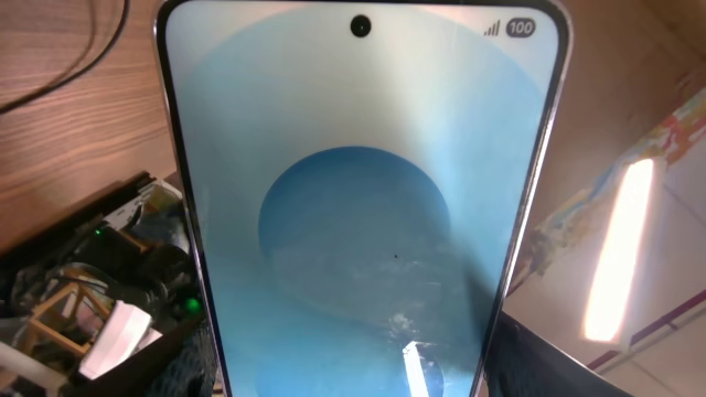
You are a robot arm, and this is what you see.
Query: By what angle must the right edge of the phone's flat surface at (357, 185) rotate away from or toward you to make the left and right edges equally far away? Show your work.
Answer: Normal (right, down, forward): (0.00, 0.41, -0.91)
Result: Turn it toward me by 1°
